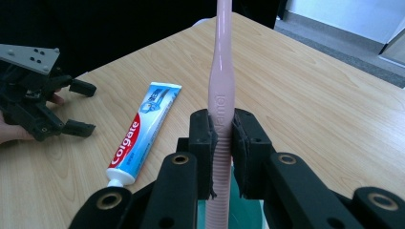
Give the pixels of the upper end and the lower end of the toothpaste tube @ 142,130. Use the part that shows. 167,78 and 115,188
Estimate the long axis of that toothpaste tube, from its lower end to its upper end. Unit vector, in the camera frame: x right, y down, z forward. x=0.16, y=-0.70, z=0.69
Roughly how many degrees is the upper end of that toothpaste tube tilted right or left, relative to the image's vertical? 25° right
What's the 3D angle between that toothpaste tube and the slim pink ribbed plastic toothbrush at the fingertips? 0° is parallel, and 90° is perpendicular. 51°
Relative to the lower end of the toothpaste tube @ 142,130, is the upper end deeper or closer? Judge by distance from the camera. Deeper
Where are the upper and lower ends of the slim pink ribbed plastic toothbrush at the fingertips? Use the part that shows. 222,0 and 221,228
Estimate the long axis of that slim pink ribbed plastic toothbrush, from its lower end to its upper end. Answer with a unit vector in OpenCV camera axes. x=0.00, y=-1.00, z=-0.09
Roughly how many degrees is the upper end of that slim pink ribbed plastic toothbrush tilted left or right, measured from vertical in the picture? 0°
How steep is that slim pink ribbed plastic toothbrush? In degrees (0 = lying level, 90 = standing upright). 45°
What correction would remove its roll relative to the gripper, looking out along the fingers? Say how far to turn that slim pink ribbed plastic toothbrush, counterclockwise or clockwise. Turn it 1° clockwise
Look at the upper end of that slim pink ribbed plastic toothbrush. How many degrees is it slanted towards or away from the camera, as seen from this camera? 7° towards the camera
